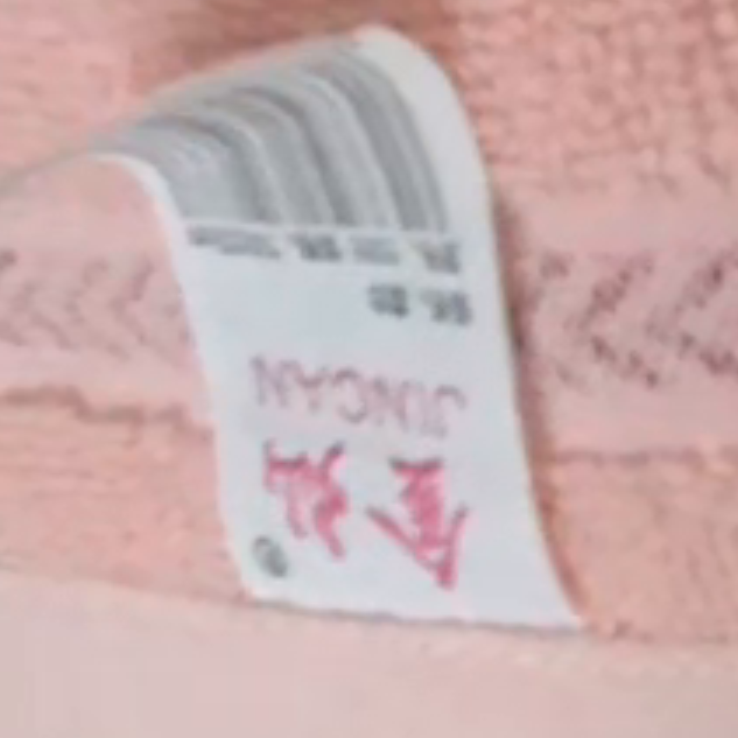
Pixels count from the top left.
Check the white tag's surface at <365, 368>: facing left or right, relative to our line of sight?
left

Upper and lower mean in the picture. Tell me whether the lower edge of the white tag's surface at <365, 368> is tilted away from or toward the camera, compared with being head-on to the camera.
away

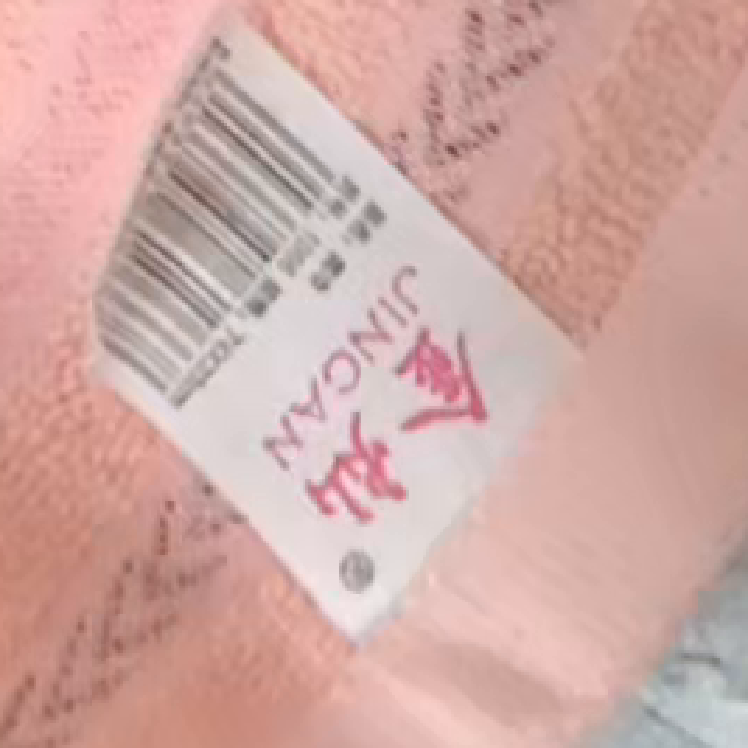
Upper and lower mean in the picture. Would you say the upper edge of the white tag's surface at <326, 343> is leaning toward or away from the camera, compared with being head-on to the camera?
toward

